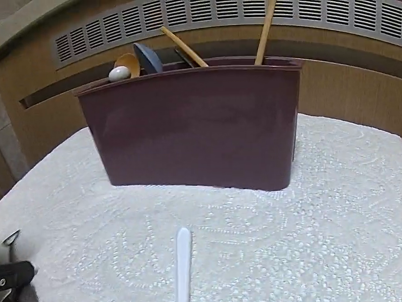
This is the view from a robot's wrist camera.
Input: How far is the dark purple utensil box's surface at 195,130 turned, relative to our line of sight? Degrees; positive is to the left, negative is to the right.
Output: 21
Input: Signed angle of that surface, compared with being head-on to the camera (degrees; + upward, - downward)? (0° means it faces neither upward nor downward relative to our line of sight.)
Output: -24
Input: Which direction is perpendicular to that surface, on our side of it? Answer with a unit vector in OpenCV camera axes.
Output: [-0.31, 0.44, -0.84]
